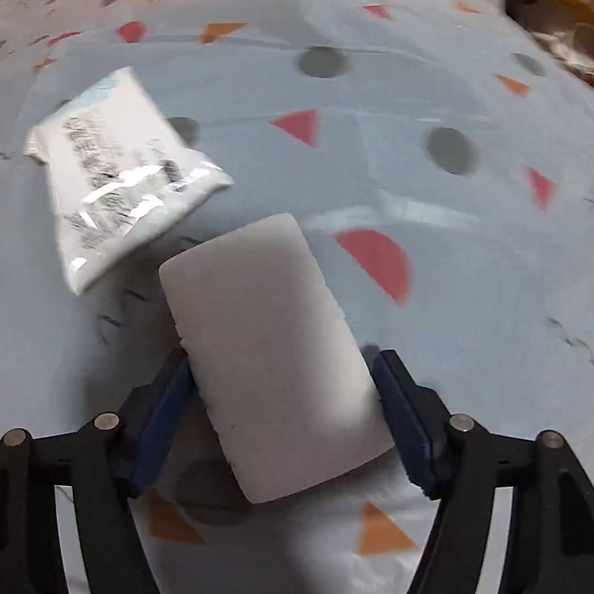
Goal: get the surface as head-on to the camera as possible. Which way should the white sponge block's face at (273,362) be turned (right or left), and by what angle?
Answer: turn it 4 degrees right
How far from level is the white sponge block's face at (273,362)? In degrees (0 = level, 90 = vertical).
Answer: 3 degrees
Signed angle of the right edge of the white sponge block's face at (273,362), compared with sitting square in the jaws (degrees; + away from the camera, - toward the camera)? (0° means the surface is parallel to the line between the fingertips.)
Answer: -3
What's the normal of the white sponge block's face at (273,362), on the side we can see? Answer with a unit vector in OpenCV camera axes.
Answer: x=-0.01, y=-0.20, z=-0.98
